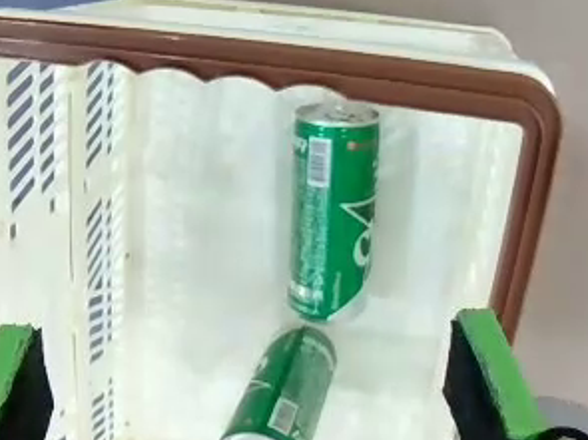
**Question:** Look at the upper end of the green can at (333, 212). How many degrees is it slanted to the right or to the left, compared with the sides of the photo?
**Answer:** To the right by 5°.

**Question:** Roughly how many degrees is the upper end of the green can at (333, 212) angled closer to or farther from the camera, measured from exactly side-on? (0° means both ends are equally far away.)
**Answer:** Closer to the camera by 22°.

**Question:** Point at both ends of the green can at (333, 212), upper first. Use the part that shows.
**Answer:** (342, 102) and (323, 322)

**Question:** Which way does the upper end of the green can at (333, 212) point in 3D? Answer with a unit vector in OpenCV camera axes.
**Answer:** x=0.06, y=-0.92, z=-0.38

